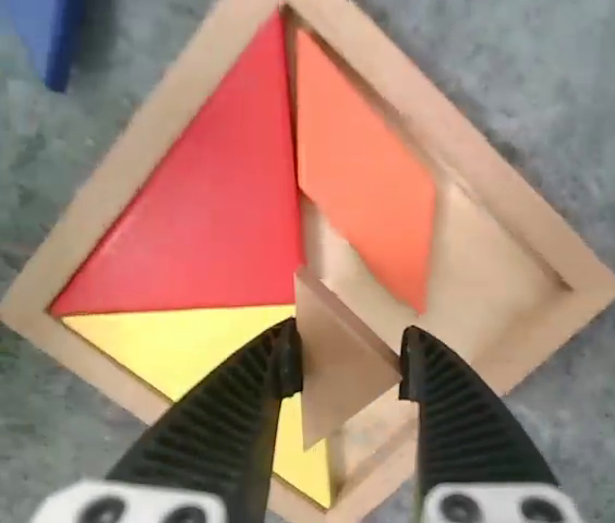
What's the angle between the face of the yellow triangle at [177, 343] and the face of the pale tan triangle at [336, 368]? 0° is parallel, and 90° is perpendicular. 17°
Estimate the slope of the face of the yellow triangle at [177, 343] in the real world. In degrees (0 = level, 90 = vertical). 0°
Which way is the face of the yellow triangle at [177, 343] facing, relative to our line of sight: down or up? Down
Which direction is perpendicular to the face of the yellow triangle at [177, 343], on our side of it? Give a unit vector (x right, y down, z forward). (-0.06, 0.30, -0.95)
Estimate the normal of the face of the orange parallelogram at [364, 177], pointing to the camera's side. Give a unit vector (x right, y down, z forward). (-0.09, 0.33, -0.94)
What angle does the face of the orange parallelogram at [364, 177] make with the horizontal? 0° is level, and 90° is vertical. 2°
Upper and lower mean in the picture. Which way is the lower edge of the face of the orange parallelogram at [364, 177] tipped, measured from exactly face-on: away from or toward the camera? Away
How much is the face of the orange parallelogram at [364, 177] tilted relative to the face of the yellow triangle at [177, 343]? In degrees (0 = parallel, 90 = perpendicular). 2°
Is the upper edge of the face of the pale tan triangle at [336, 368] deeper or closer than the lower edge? Closer
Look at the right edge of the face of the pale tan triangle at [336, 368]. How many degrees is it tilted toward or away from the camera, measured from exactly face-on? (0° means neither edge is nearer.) 20° toward
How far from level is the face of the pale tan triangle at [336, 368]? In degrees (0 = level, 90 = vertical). 17°
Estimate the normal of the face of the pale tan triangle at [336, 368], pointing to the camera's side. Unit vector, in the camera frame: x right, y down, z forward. (-0.35, 0.32, -0.88)
